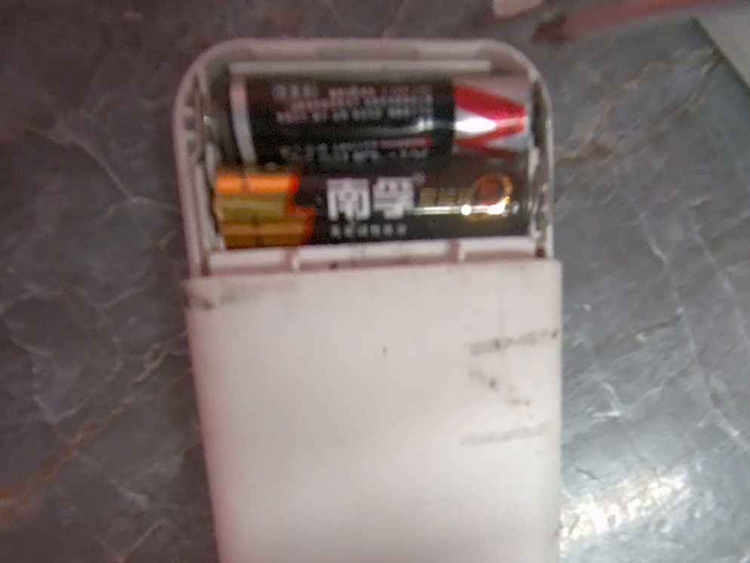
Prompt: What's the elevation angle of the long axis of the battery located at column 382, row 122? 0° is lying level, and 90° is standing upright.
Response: 0 degrees

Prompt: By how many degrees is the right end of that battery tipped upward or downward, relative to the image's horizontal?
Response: up by 3 degrees

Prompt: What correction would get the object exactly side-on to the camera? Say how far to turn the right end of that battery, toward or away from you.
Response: turn it toward me by 5 degrees

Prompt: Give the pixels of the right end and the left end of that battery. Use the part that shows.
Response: column 532, row 114 and column 231, row 130

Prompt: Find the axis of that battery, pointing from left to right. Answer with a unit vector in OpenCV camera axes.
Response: x=1.00, y=-0.08, z=0.05

